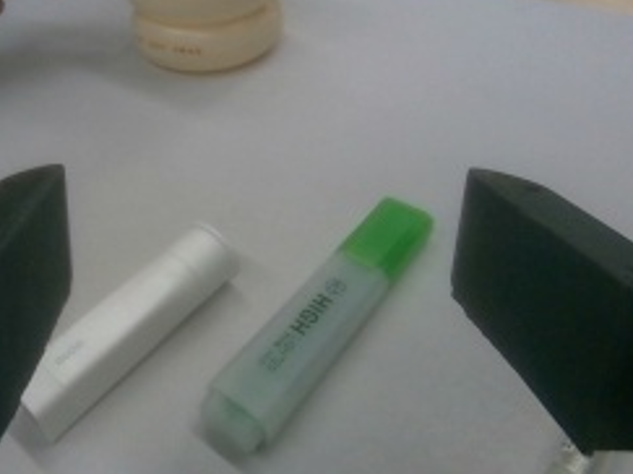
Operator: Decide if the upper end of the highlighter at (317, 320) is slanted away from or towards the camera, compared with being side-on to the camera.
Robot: Away.
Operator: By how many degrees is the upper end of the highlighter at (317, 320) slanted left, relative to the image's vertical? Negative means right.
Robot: -40
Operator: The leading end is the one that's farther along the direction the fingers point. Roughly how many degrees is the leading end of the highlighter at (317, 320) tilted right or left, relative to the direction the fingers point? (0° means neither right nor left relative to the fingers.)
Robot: Right by 43°.
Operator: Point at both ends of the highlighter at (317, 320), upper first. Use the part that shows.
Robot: (413, 203) and (216, 443)
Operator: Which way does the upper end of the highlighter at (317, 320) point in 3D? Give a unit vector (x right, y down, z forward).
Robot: (0.54, -0.57, 0.62)
